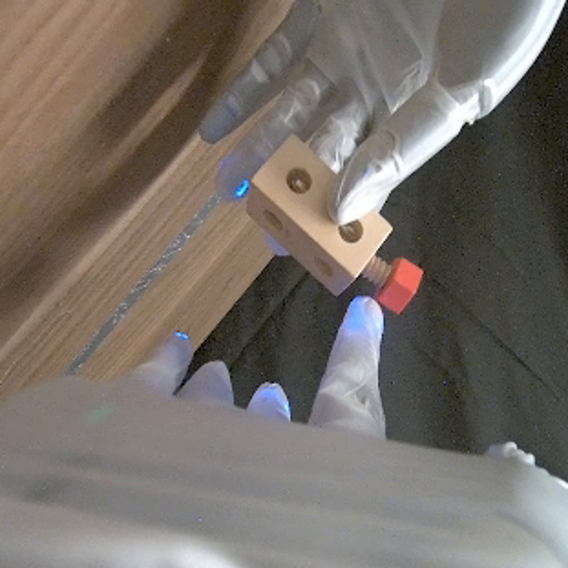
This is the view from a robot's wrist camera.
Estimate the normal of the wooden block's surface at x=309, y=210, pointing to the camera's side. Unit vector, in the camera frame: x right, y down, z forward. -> x=0.16, y=-0.32, z=-0.93
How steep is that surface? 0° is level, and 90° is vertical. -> 84°
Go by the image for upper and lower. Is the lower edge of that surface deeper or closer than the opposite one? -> closer
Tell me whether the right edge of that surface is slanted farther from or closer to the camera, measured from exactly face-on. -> farther from the camera
